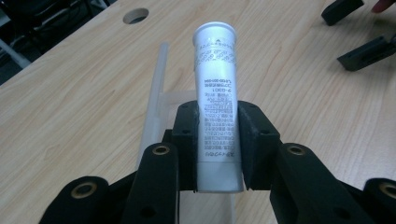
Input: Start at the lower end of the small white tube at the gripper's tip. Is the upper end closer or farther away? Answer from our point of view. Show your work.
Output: Ends: upper <213, 22>; lower <219, 192>
Axis, lower to upper (right, down, forward): (0.00, -0.93, 0.37)
Result: farther away
